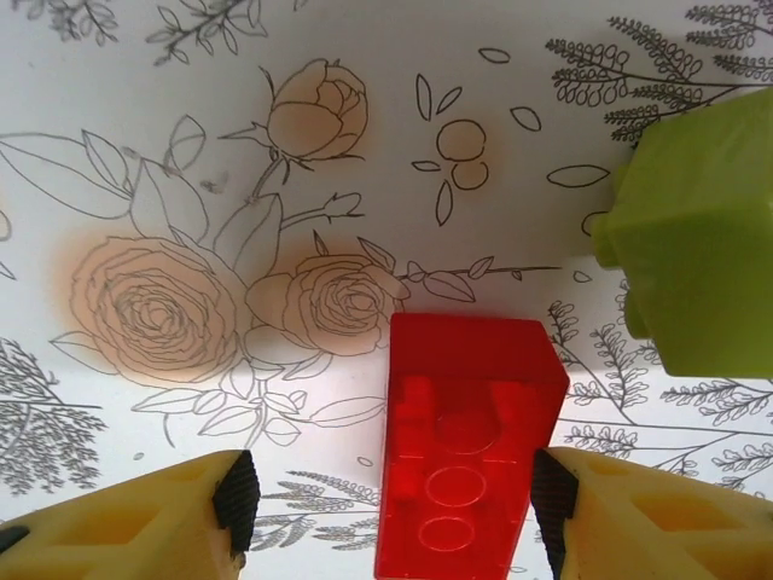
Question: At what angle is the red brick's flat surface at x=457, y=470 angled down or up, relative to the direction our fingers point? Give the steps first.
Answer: Normal (right, down, forward): x=-0.02, y=0.47, z=-0.88
Fingers: x=0.00, y=-0.42, z=0.91
Result: 3° down

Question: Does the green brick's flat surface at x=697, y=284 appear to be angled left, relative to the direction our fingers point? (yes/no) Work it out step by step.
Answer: Normal (right, down, forward): x=-0.52, y=0.64, z=-0.57
Fingers: x=0.00, y=-0.42, z=0.91
Result: yes

